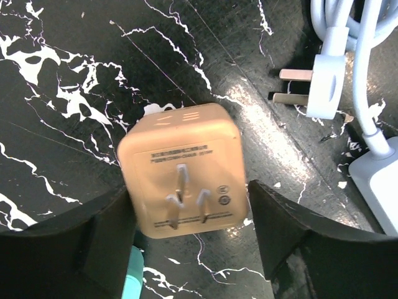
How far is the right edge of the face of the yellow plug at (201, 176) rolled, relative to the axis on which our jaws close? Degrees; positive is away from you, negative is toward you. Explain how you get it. Normal (right, down, forward): x=0.02, y=0.32, z=-0.95
Line between the fingertips: x=1.00, y=0.01, z=0.00
Result: 1
